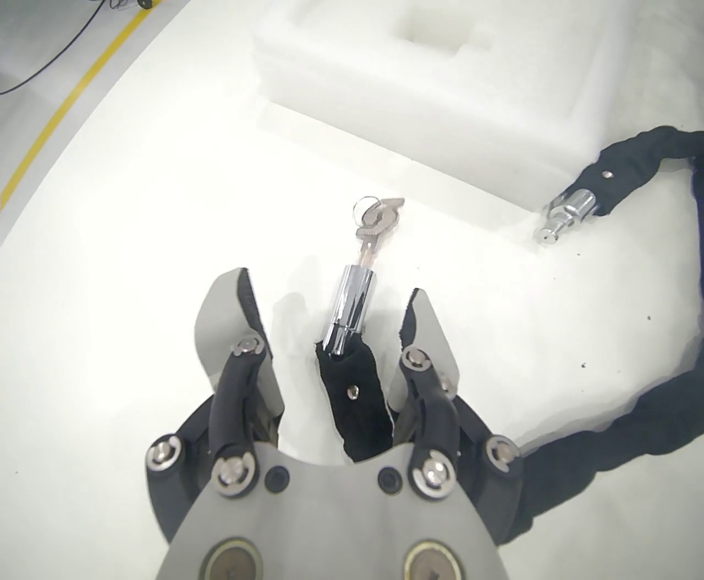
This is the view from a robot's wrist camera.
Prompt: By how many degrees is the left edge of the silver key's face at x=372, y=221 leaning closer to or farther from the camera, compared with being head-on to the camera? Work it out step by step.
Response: Normal (right, down, forward): x=-0.23, y=-0.21, z=-0.95
Result: farther by 10 deg

